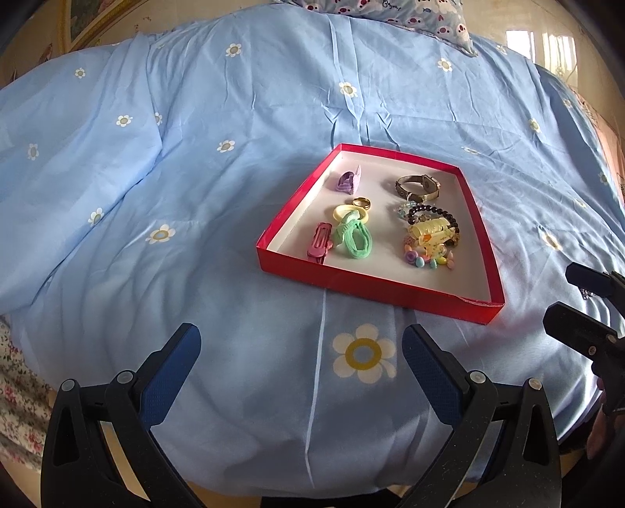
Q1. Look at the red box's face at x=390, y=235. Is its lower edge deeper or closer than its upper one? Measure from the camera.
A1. Closer.

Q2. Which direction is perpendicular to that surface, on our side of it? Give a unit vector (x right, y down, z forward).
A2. x=-0.04, y=-0.72, z=-0.69

